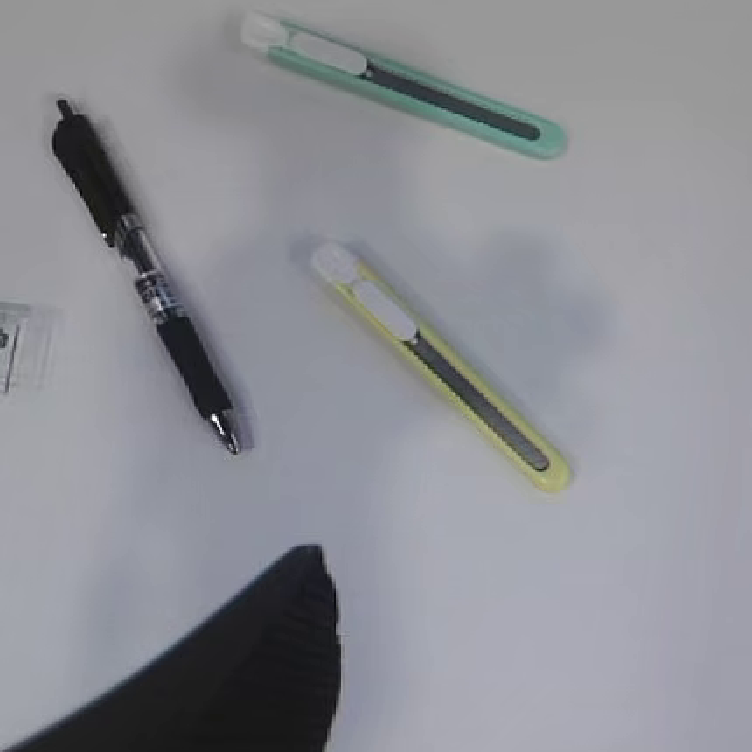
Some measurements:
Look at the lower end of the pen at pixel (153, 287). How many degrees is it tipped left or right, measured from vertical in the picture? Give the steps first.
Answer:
Ends: lower (239, 452); upper (57, 101)
Result: 27 degrees right
